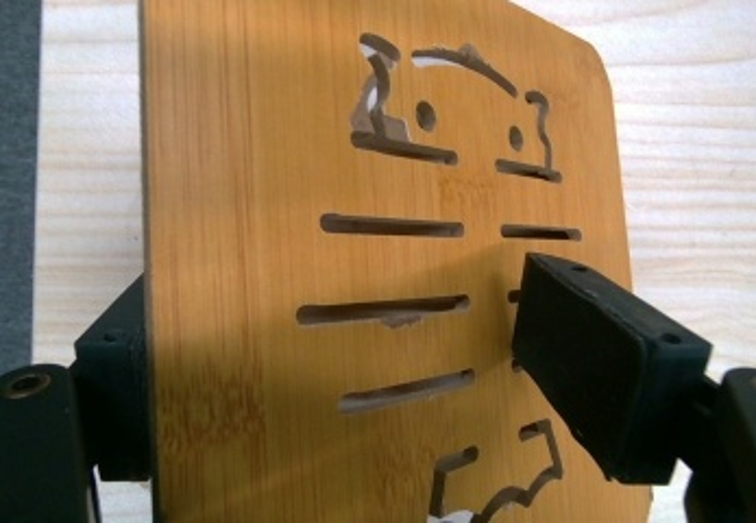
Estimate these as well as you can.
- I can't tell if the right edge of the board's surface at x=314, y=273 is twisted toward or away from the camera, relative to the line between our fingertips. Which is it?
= Away from the camera
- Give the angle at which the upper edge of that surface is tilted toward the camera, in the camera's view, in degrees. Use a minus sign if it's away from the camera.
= -4
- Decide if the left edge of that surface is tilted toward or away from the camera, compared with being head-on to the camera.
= Toward the camera
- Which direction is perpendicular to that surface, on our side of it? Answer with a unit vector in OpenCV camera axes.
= x=0.60, y=-0.08, z=-0.79
